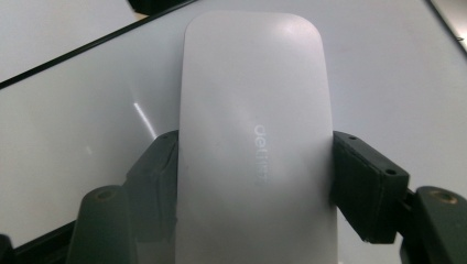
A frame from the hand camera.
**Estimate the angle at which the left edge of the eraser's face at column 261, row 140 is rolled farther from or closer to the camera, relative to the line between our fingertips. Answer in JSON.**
{"direction": "closer", "degrees": 3}

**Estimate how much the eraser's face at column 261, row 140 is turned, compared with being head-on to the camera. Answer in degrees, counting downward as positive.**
-11

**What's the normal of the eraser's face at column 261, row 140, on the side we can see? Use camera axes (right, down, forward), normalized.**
[0.07, -0.22, -0.97]

